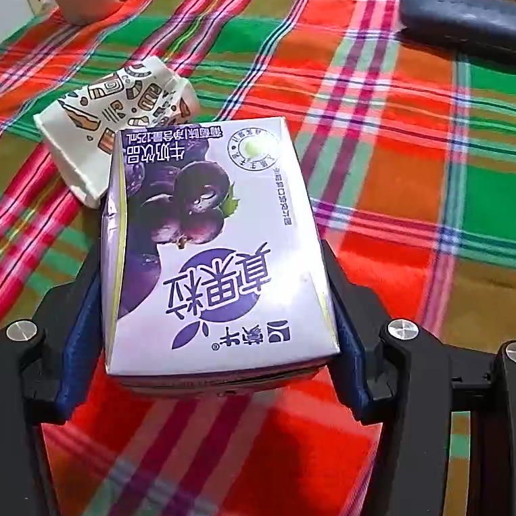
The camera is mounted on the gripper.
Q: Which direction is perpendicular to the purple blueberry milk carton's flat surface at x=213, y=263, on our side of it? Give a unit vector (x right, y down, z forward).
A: [0.05, -0.42, -0.90]
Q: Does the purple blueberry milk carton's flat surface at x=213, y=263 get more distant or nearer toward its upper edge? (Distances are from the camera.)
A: More distant.
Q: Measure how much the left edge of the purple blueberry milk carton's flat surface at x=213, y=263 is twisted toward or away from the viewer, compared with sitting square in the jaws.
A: Away from the viewer by 3°.
